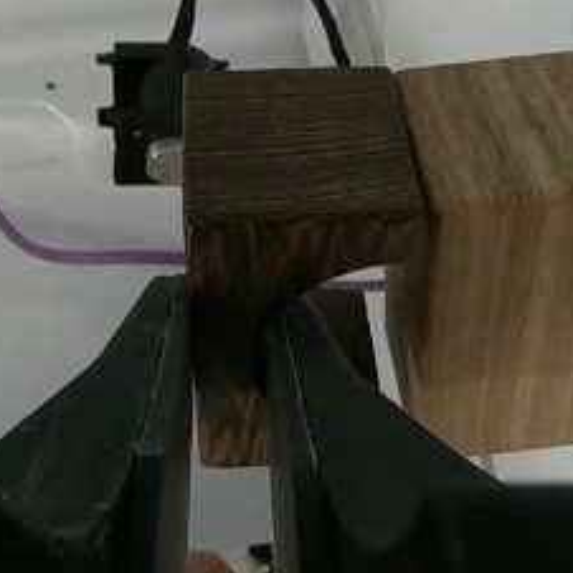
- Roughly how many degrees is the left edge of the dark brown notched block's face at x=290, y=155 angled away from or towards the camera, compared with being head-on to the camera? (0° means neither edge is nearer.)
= Away from the camera by 1°.
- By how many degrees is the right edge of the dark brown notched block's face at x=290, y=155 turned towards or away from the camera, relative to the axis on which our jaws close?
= Towards the camera by 2°.
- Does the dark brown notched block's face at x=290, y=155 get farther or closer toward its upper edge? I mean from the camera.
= Farther.
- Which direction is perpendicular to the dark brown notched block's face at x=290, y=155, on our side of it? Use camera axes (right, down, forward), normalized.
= (-0.01, -0.63, -0.77)
